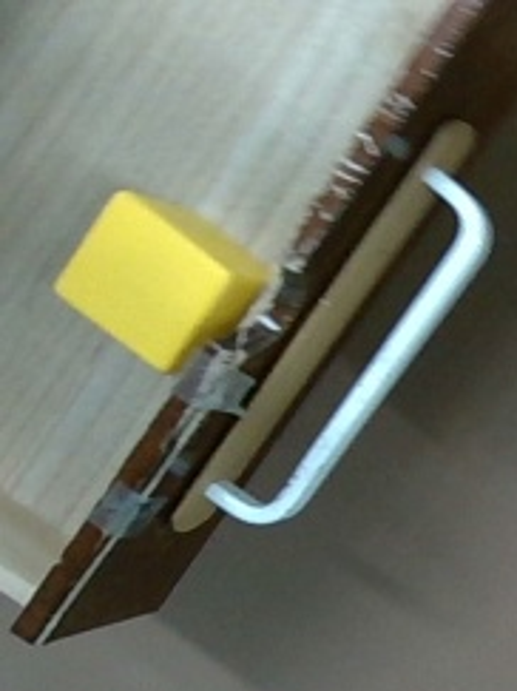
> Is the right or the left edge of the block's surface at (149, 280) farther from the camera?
Left.
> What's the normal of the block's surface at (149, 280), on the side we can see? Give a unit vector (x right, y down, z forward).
(-0.53, -0.12, -0.84)
